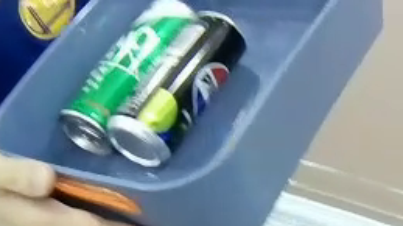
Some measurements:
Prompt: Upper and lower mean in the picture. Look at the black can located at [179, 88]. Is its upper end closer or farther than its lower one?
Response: Farther.

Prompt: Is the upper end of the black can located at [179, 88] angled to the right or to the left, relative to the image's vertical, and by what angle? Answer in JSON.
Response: {"direction": "right", "degrees": 40}

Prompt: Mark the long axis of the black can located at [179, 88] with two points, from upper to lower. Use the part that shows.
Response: [236, 23] and [126, 156]

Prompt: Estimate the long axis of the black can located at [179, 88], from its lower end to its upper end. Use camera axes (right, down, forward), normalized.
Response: x=0.54, y=-0.72, z=0.45

